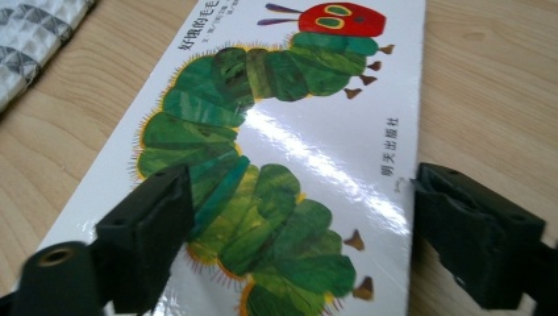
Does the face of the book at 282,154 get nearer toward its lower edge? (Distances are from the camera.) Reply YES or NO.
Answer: YES
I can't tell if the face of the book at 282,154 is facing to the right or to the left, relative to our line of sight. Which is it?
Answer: left
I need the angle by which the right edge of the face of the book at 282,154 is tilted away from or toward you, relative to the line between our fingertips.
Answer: toward by 9 degrees
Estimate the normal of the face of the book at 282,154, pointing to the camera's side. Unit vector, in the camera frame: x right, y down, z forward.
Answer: (-0.14, -0.49, -0.86)
